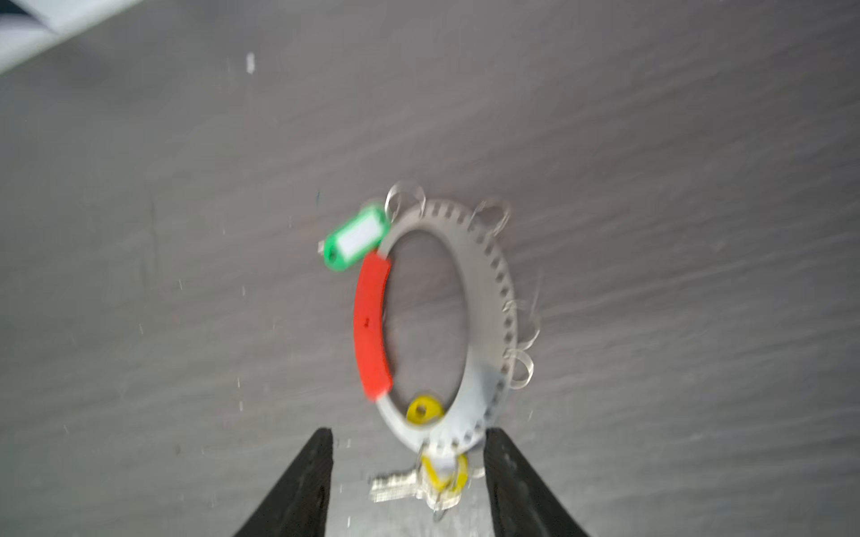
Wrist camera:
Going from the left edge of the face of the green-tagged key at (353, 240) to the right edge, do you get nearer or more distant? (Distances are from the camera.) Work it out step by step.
Normal (right, down, forward): (-0.15, -0.08, -0.99)
Result: nearer
